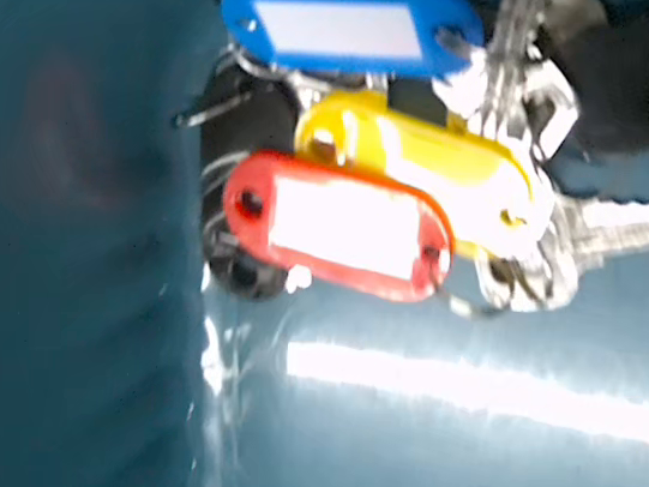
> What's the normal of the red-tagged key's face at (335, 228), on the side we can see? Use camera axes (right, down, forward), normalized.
[-0.40, 0.43, -0.81]
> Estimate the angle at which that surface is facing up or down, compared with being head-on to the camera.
26° down.
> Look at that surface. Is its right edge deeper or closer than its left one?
Closer.
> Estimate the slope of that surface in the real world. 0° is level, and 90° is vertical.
4°.
